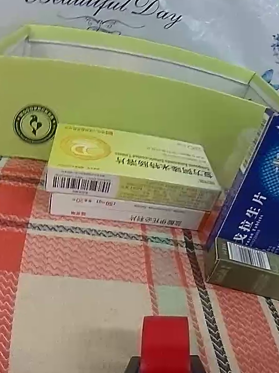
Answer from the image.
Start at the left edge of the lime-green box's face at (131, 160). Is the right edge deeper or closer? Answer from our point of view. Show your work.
Normal (right, down, forward): [0.23, -0.79, -0.56]
Result: Deeper.
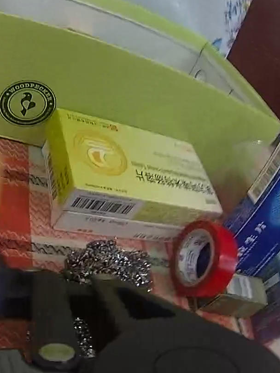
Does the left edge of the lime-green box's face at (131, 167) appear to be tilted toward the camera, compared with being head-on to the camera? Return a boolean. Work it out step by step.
Normal (right, down, forward): [0.54, -0.60, -0.59]
Result: True
